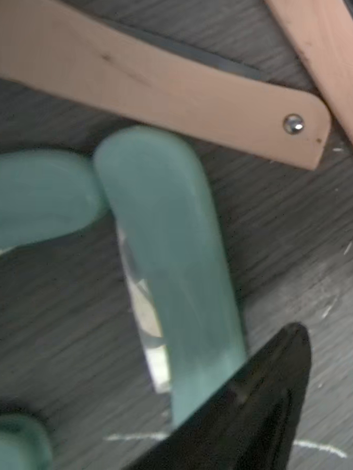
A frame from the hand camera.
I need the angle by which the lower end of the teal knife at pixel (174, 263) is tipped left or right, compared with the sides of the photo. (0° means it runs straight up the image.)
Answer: 12 degrees right.
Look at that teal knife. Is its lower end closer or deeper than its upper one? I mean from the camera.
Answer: Deeper.
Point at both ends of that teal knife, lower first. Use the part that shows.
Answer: (205, 409) and (144, 126)
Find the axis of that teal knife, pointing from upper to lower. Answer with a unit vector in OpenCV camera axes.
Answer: (0.23, 0.93, 0.30)
